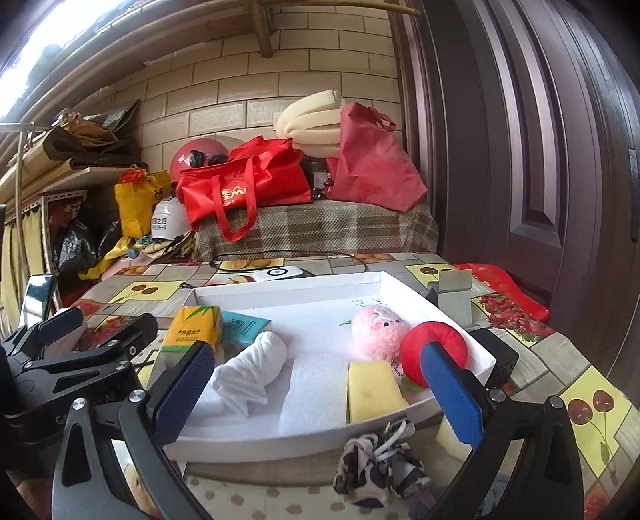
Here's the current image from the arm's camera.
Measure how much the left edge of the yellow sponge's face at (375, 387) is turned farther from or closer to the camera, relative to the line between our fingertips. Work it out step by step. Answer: Normal (right, down, forward): (-0.07, -0.94, -0.34)
Line between the fingertips: (1.00, 0.00, 0.02)
Result: Farther by 5°.
